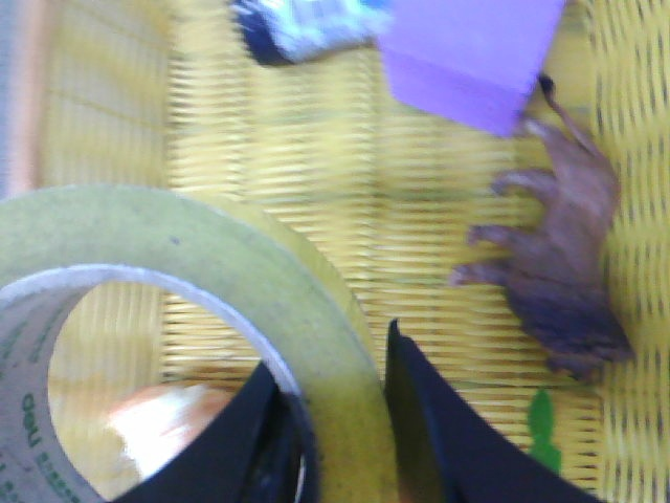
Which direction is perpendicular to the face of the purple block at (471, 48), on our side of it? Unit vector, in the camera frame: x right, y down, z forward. (-0.18, 0.03, -0.98)
